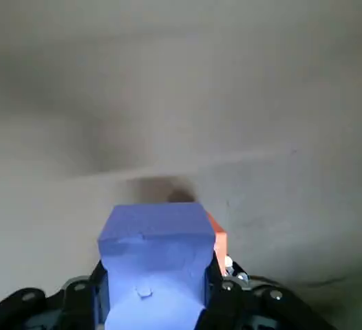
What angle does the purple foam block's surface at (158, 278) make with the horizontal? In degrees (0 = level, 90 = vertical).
6°.

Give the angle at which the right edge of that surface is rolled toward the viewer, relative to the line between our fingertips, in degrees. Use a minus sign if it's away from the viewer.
-4

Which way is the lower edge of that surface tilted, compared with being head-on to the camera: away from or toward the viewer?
Away from the viewer.

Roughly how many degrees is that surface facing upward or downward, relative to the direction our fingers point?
0°.

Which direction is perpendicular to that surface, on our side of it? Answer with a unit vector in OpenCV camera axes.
[0.09, 0.12, -0.99]

